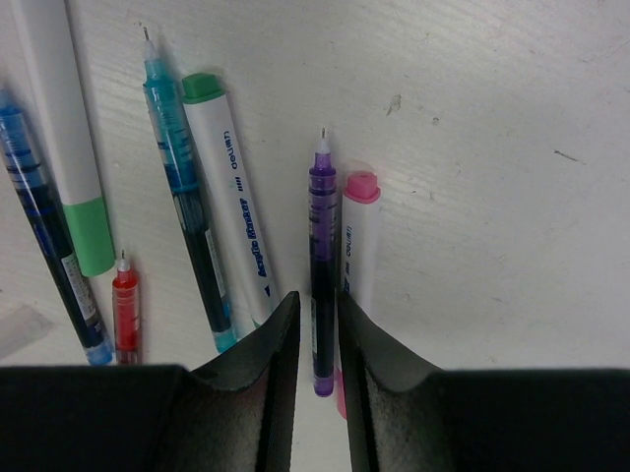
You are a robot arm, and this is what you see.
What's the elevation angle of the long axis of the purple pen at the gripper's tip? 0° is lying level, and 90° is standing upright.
2 deg
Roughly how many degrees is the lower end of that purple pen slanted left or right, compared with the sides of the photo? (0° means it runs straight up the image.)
0 deg
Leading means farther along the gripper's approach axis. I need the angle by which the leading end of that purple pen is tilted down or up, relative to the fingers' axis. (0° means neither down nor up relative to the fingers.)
Up by 68 deg
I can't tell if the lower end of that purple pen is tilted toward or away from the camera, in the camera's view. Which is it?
Away
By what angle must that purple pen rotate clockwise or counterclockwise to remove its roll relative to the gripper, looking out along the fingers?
0 deg
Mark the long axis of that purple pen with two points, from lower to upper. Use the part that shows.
(323,395) and (322,129)
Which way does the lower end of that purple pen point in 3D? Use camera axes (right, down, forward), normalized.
[0.01, 0.88, 0.47]
